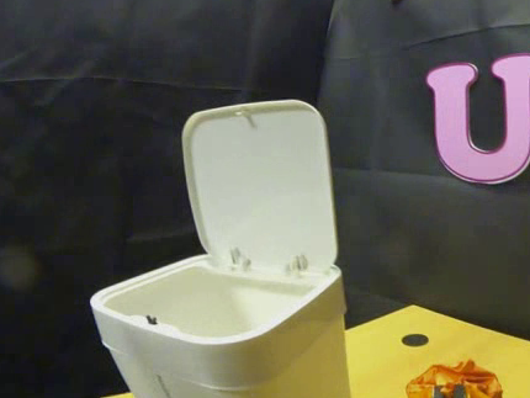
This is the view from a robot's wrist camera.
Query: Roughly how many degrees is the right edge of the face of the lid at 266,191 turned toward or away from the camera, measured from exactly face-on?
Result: 37° toward
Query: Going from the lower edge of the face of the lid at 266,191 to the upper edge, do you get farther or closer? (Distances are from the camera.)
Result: Closer
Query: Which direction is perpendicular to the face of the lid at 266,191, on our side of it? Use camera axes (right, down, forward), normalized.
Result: [-0.59, 0.22, -0.78]
